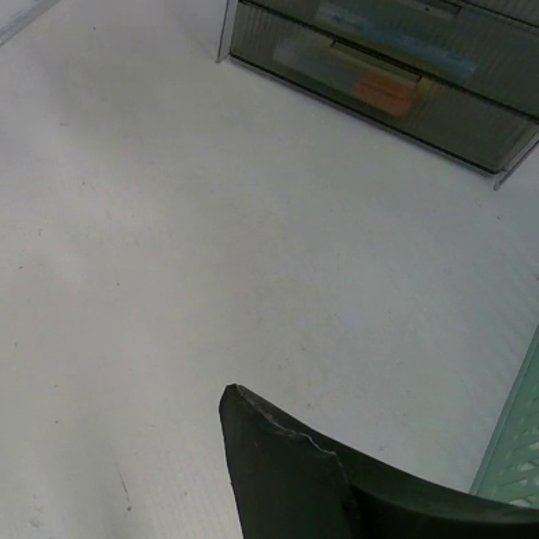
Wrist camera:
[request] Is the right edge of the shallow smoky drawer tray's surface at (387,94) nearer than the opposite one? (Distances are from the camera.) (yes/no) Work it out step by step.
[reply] Normal (right, down, forward): [-0.47, 0.68, -0.56]
Result: Yes
